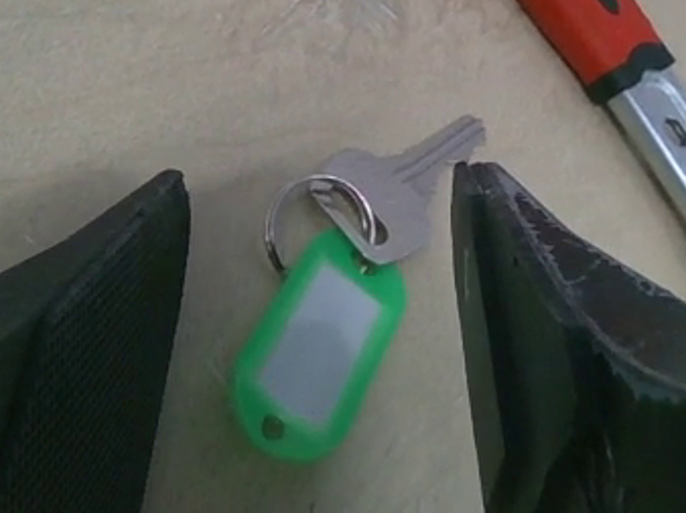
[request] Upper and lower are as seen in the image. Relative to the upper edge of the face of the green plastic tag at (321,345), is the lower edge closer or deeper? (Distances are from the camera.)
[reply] Closer.
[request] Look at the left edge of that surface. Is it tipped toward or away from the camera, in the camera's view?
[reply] Toward.
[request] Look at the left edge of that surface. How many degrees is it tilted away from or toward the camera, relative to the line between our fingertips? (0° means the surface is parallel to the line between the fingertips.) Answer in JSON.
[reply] {"direction": "toward", "degrees": 34}
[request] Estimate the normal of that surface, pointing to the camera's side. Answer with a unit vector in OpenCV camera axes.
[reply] [0.55, -0.43, -0.72]
